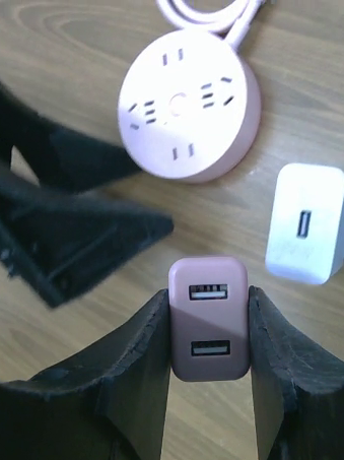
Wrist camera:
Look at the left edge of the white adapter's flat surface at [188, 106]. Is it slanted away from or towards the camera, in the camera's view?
Away

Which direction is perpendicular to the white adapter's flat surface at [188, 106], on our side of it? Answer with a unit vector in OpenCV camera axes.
[-0.52, -0.01, -0.86]

